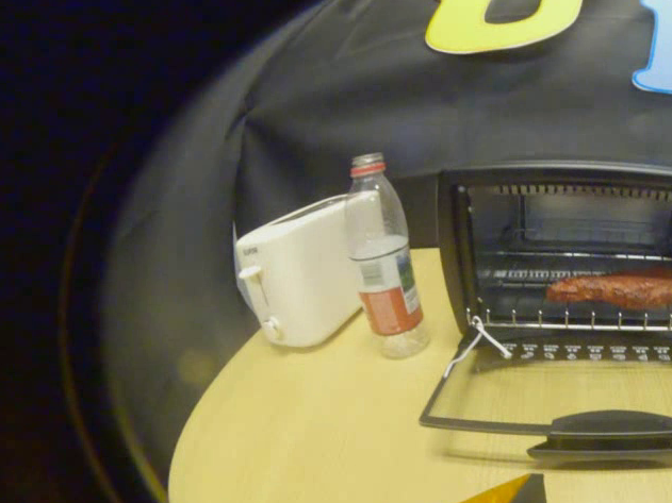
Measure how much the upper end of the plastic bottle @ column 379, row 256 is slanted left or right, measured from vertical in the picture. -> 11 degrees left
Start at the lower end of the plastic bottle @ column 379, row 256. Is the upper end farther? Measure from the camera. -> no
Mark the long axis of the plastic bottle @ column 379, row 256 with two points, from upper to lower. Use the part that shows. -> column 368, row 153 and column 408, row 356
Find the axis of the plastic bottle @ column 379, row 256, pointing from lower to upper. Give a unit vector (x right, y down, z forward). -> [-0.25, -0.95, -0.18]
